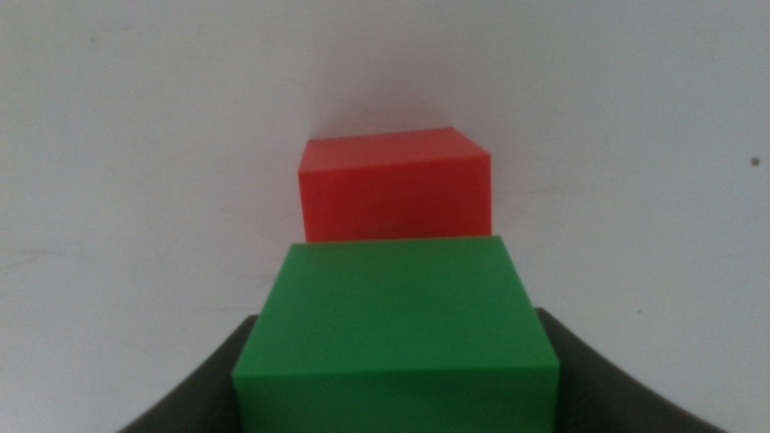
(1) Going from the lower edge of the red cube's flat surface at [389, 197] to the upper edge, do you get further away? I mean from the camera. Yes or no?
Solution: no
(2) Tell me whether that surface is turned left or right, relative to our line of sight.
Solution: right
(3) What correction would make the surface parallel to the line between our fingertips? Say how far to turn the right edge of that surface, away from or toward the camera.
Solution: turn it toward the camera by 7°
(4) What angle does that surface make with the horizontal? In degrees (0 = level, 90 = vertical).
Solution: 6°
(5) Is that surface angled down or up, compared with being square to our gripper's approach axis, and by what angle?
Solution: up by 1°
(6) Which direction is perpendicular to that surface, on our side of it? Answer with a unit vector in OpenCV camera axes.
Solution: [0.13, 0.35, -0.93]
